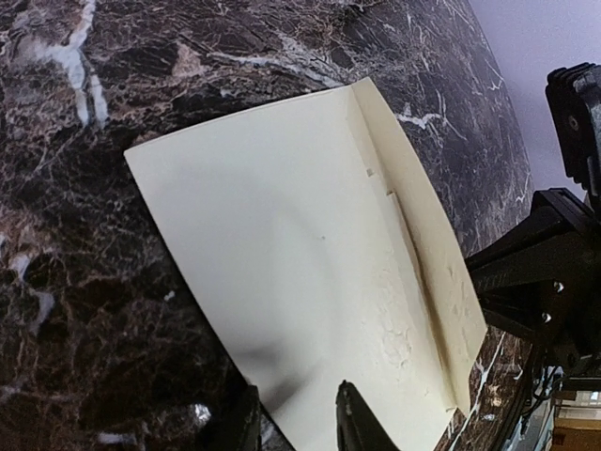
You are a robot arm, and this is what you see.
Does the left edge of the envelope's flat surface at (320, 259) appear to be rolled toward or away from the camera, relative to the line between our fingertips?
toward
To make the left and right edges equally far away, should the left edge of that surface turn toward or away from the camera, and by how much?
turn it 42 degrees away from the camera
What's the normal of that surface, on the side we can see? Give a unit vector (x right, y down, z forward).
(0.62, -0.13, -0.78)
